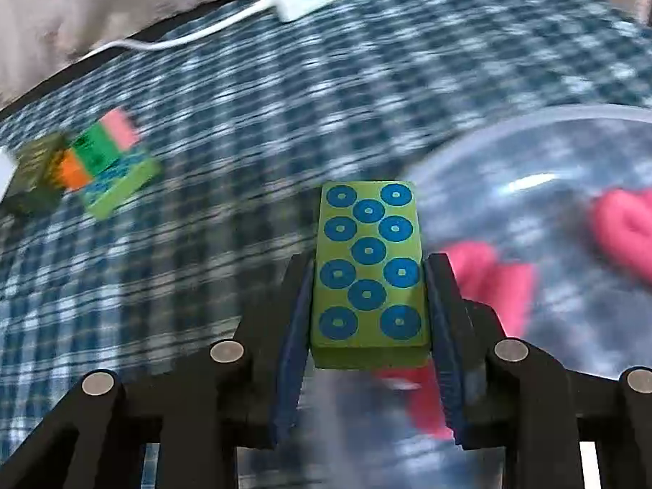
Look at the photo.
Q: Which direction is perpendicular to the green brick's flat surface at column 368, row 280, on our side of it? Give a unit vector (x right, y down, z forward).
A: [-0.06, -0.56, -0.83]
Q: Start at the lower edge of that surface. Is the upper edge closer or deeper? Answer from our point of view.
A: Deeper.
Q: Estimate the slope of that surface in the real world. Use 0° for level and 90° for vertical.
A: 13°.
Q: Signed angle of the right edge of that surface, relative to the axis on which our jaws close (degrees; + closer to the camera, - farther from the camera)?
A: -1
